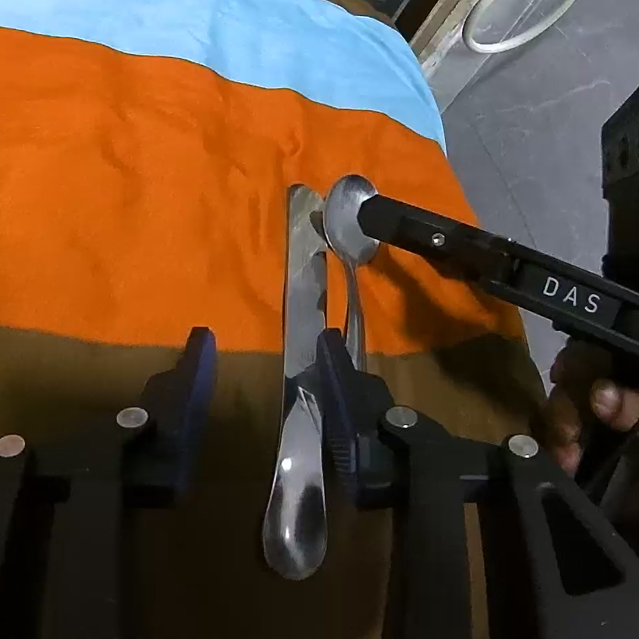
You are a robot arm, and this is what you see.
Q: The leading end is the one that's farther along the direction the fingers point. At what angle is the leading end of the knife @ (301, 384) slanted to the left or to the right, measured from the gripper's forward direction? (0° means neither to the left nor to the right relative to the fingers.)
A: Right by 6 deg.
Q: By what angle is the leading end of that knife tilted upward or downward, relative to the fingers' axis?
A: Up by 32 deg.
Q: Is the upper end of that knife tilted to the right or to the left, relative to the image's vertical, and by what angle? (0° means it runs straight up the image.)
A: Right by 3 deg.
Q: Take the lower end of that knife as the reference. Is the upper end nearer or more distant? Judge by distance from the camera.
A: More distant.
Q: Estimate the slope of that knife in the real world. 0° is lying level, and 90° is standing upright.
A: 7 deg.
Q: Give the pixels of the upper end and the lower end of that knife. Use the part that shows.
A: (307, 184) and (289, 579)
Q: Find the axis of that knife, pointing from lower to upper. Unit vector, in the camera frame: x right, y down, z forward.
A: (0.00, -0.86, 0.51)
